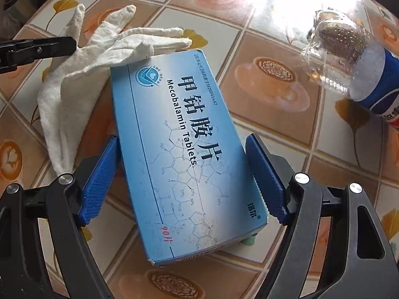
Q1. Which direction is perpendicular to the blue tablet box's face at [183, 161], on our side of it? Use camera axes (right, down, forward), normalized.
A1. (0.08, -0.33, -0.94)

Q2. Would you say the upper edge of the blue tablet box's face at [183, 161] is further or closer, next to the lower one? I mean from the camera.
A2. Further.

